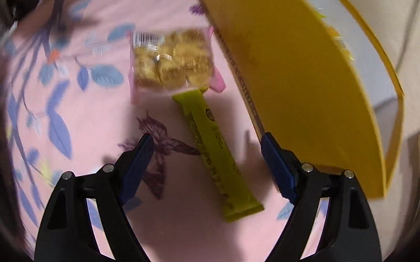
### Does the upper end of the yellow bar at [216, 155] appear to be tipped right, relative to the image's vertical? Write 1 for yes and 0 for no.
0

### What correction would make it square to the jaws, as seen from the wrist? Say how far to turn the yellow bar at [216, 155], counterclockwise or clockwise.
Turn it clockwise by 28°

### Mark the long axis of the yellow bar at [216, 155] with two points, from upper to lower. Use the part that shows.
[187, 89] and [247, 218]

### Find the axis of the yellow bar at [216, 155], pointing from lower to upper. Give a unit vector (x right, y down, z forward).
(-0.41, -0.91, 0.03)

